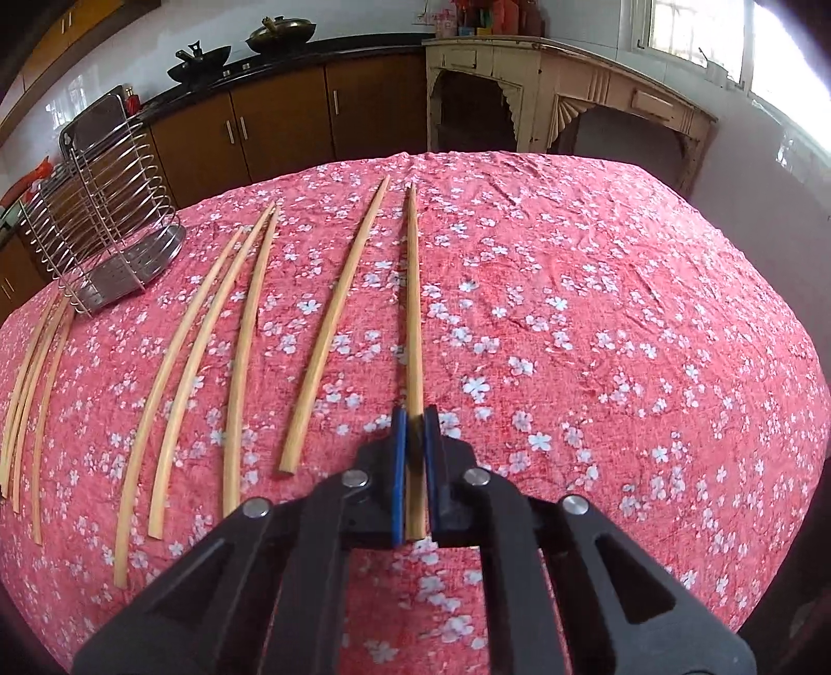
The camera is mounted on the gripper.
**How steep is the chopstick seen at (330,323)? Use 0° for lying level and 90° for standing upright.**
0 degrees

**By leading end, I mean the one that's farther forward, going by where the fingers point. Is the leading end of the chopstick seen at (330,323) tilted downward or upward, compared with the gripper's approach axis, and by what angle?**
up by 37 degrees

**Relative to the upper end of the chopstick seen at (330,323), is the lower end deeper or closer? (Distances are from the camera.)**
closer

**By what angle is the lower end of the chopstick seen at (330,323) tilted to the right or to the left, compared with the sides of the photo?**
left by 19 degrees

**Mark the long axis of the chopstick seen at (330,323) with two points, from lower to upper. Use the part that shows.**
(286,476) and (387,175)

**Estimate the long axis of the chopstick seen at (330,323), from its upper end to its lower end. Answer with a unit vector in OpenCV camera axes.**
(-0.09, 0.78, -0.62)

